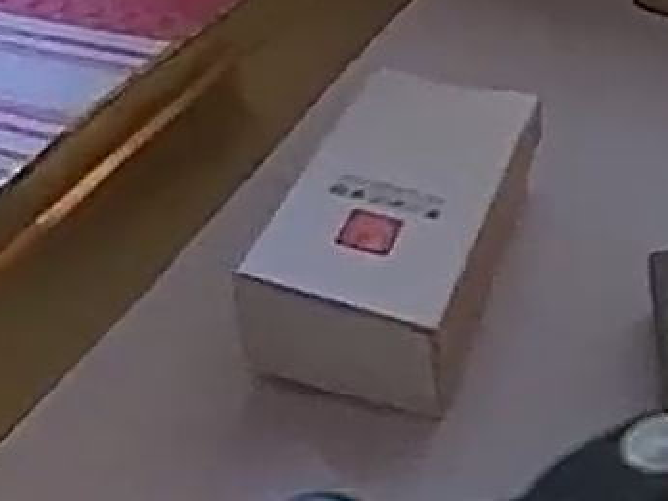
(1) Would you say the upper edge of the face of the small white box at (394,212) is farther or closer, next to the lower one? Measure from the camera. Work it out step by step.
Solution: Normal (right, down, forward): (-0.07, -0.75, -0.66)
Result: farther
